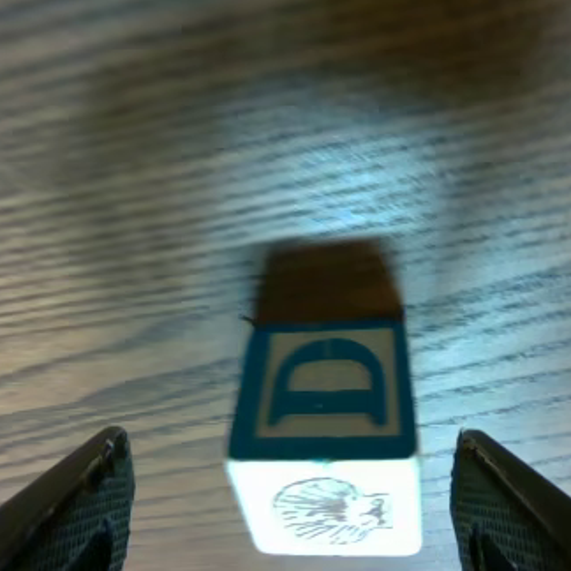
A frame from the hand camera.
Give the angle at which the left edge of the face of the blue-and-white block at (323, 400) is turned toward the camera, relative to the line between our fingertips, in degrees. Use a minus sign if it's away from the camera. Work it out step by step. Normal (right, down, forward): [-0.17, -0.72, -0.67]
Line between the fingertips: [1.00, 0.01, -0.01]
Result: -9
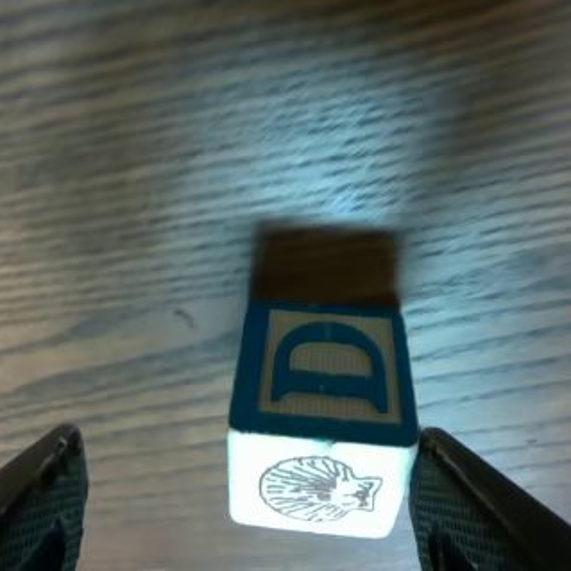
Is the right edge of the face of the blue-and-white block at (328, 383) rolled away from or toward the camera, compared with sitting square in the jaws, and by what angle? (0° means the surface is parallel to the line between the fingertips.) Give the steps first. Normal (right, down, forward): [0.00, -0.70, -0.72]
Line between the fingertips: [1.00, 0.00, 0.06]
Result: 3° toward
